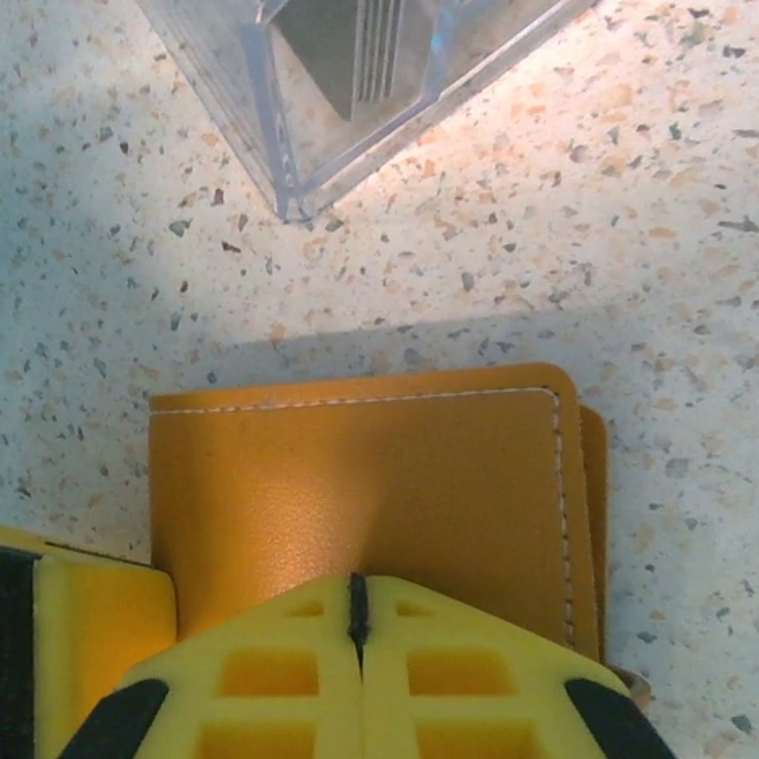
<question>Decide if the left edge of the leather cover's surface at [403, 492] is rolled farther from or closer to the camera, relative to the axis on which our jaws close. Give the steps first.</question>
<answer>Normal (right, down, forward): x=-0.26, y=0.01, z=-0.96
Line between the fingertips: x=1.00, y=-0.01, z=0.03
Result: Farther from the camera</answer>
